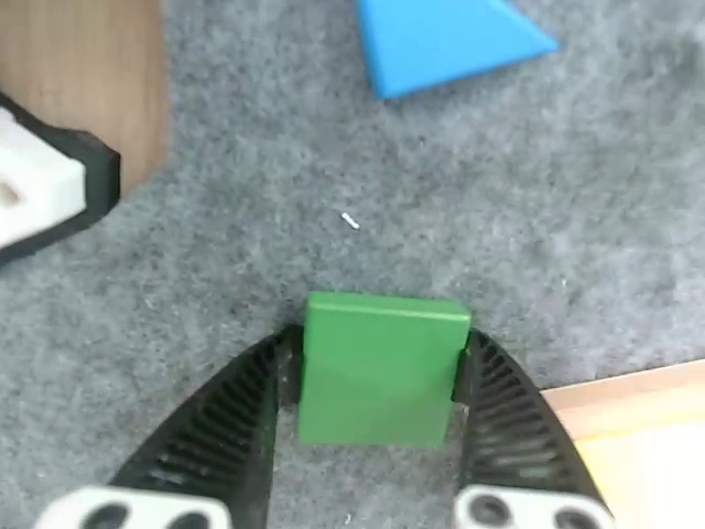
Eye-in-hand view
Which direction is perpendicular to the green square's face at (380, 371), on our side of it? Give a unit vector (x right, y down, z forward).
[0.03, 0.37, -0.93]

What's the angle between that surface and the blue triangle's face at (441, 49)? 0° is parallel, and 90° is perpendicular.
2 degrees

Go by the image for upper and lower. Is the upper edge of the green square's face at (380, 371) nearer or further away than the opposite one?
nearer

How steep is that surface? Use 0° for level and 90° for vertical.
2 degrees

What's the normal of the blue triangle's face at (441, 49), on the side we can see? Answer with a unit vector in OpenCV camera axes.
[0.05, 0.40, -0.92]

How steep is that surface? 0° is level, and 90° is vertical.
4 degrees

